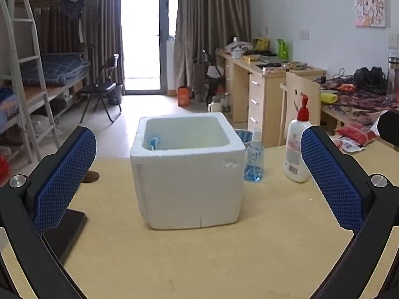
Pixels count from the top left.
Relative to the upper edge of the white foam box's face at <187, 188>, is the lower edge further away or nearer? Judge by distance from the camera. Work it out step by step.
Normal (right, down, forward): [0.14, 0.47, -0.87]
Result: Further away
